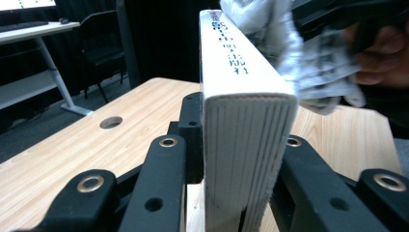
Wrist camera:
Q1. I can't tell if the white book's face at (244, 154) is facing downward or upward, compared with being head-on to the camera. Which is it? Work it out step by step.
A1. Normal (right, down, forward): x=0.00, y=0.52, z=-0.85
Result: Downward

